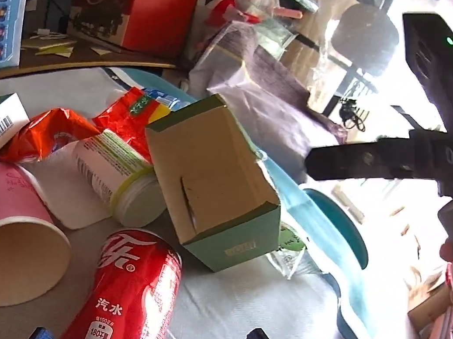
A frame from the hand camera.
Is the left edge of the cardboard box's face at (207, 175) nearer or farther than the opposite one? Farther
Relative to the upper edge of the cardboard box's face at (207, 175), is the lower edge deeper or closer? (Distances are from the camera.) Closer
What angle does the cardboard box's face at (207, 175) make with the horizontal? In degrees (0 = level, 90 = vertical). 51°
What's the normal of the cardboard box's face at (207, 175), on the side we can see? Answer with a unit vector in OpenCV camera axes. x=-0.22, y=-0.40, z=-0.89
